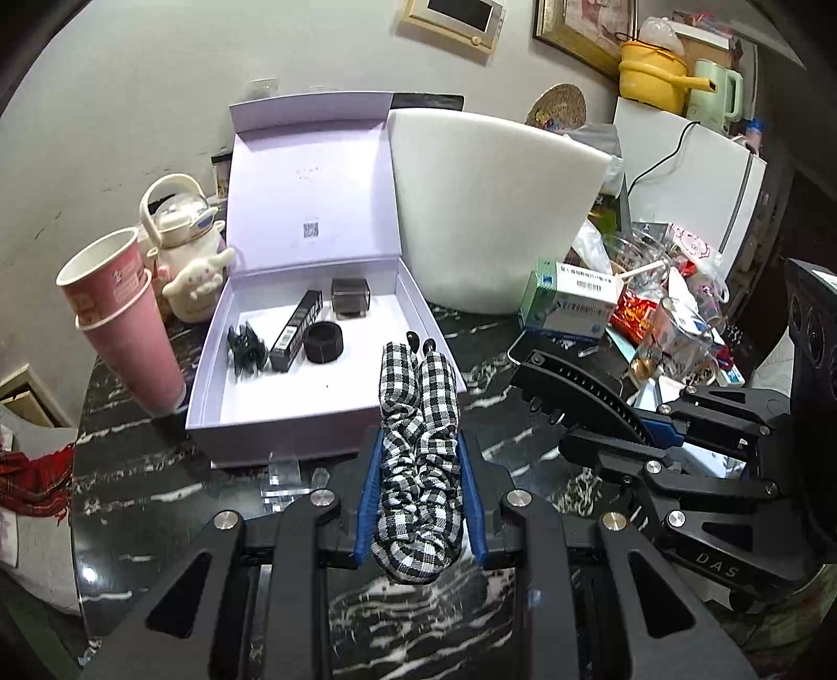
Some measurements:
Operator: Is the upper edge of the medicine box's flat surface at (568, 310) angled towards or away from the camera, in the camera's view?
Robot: Towards.
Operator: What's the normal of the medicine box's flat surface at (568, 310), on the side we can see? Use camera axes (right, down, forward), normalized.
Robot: x=-0.10, y=0.64, z=-0.76
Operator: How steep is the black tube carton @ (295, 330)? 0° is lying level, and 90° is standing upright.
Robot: 1°.
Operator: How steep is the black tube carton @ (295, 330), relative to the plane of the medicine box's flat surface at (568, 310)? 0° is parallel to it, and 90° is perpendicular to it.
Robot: 87°.
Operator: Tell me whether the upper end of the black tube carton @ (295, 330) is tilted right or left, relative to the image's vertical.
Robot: Right.
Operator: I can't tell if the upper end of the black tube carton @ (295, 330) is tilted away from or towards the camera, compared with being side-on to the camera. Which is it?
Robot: Away.
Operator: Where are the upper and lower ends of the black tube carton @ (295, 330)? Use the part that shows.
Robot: (318, 290) and (274, 371)
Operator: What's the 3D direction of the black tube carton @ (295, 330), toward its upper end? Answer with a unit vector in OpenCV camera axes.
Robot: x=0.10, y=-0.67, z=0.73
